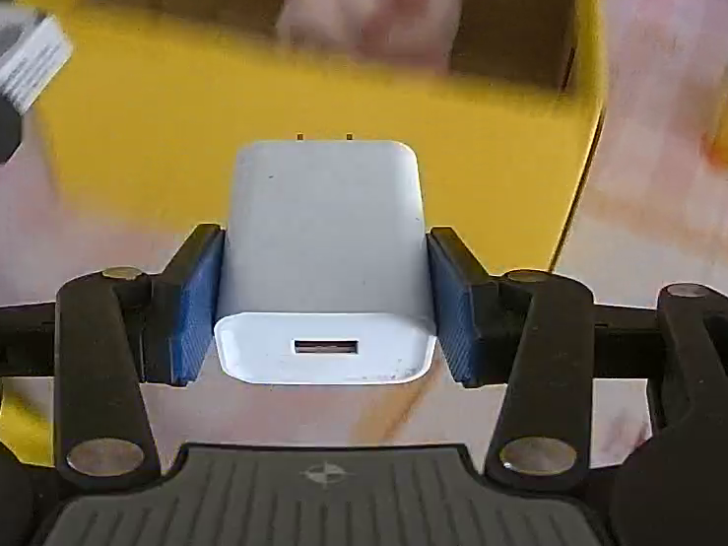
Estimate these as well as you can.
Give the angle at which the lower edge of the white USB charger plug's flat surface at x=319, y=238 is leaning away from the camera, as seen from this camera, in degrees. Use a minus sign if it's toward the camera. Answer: -39
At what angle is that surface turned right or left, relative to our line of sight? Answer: 0 degrees
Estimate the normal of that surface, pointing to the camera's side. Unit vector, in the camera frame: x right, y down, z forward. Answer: (0.05, -0.60, -0.80)
